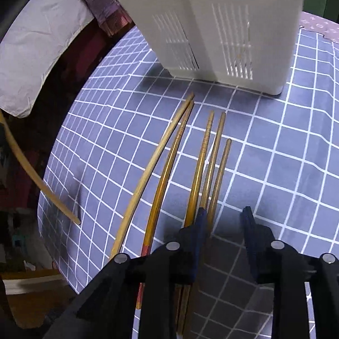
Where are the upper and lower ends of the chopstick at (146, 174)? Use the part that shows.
(193, 93) and (112, 259)

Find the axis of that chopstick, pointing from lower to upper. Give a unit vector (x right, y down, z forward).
[0.46, -0.89, -0.04]

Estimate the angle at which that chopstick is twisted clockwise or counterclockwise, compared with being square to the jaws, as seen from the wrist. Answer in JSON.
{"direction": "clockwise", "degrees": 28}

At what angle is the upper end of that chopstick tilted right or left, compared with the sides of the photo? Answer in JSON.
{"direction": "right", "degrees": 26}

